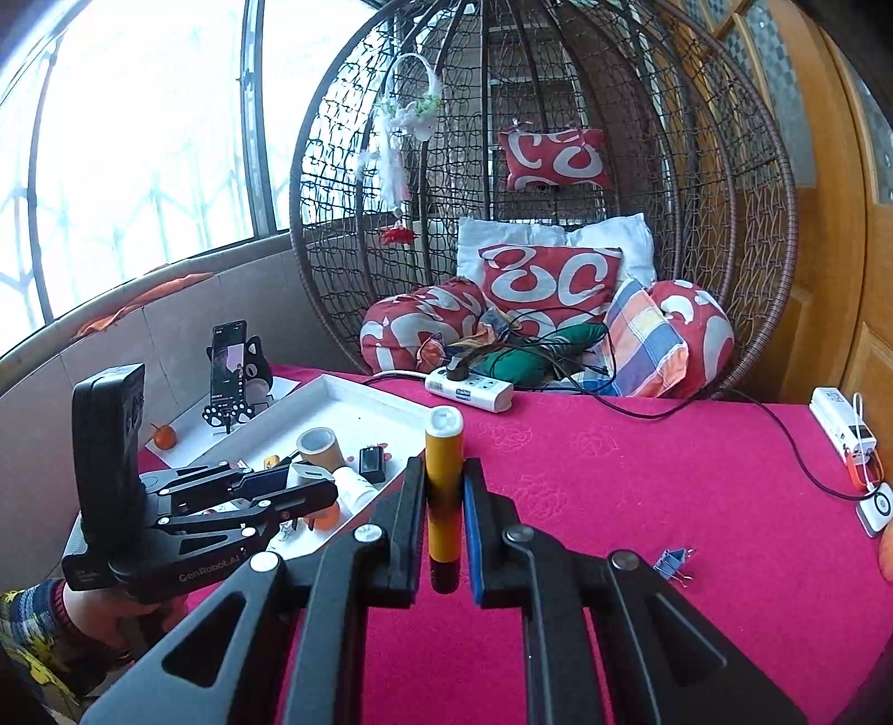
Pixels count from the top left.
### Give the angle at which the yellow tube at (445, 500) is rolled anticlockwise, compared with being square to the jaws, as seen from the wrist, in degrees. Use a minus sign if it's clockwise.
2

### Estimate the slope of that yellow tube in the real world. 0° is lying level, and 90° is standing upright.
80 degrees

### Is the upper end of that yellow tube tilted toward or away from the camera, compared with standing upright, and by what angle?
away from the camera by 7 degrees

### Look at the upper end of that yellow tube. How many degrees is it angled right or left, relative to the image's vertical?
left by 2 degrees

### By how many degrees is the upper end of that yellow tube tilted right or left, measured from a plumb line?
right by 8 degrees

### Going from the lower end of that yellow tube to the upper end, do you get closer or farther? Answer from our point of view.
closer

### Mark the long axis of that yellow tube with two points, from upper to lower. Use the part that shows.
(441, 406) and (449, 593)

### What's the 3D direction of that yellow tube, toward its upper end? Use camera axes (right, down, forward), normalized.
x=-0.03, y=-0.95, z=-0.31

